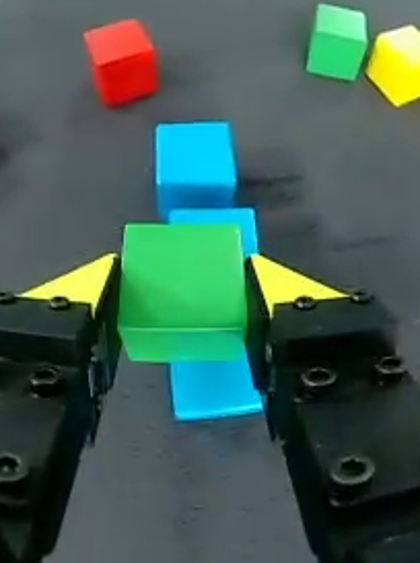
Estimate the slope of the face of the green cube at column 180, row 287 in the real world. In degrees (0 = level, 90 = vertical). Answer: 2 degrees
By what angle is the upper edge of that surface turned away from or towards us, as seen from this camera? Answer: 23 degrees away from us
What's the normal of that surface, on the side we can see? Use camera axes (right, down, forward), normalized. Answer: (0.05, -0.40, -0.92)
